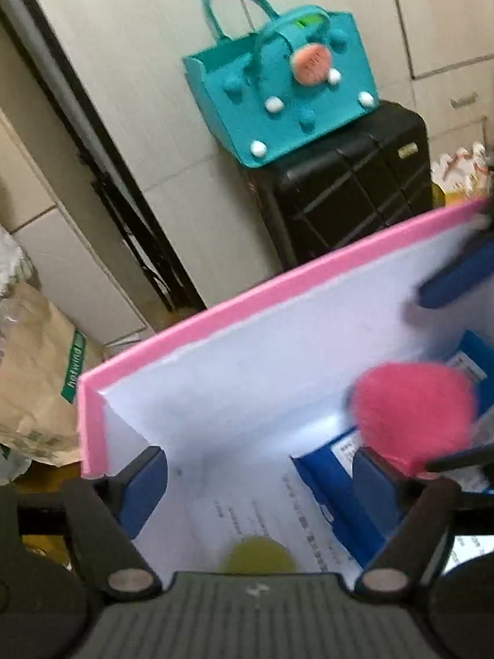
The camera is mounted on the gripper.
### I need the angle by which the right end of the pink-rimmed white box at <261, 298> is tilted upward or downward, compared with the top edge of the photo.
Up by 25 degrees.

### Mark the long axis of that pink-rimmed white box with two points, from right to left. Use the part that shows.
<482, 200> and <43, 406>

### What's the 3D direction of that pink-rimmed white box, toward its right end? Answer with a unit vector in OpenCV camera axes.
[0.90, -0.43, -0.02]

